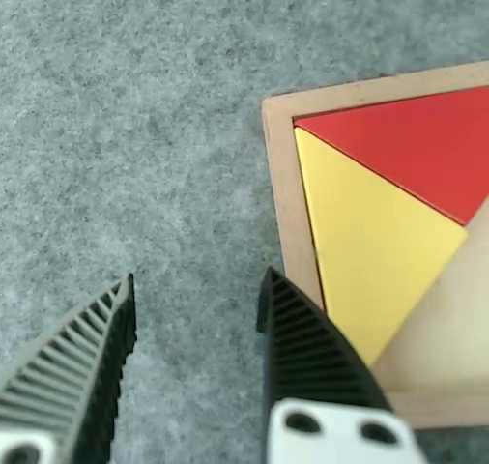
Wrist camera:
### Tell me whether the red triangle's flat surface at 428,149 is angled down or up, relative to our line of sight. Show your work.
Normal (right, down, forward): [-0.03, -0.24, -0.97]
Result: Up

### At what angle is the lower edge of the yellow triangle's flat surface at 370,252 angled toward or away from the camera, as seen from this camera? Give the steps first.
Normal (right, down, forward): [-0.04, -0.23, -0.97]
Result: Toward by 11 degrees

